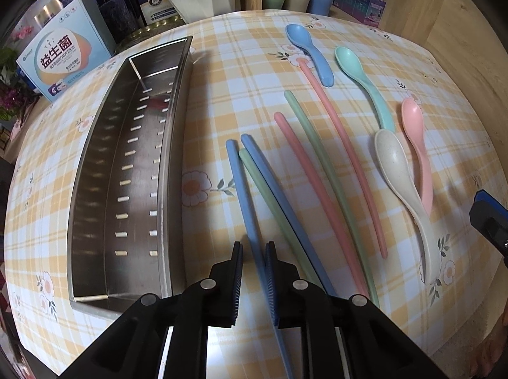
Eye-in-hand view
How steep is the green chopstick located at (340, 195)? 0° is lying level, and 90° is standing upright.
0°.
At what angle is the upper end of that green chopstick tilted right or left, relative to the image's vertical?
Left by 22°.
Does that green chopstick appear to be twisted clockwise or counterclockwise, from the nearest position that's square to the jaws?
Counterclockwise.
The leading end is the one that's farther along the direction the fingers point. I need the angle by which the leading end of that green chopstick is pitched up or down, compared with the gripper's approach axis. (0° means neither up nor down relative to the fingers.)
Up by 55°.
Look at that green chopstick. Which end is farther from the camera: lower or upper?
Upper.
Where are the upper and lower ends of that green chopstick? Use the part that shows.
(285, 90) and (375, 307)
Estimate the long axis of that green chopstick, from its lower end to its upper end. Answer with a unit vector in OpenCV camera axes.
x=-0.28, y=-0.89, z=0.35
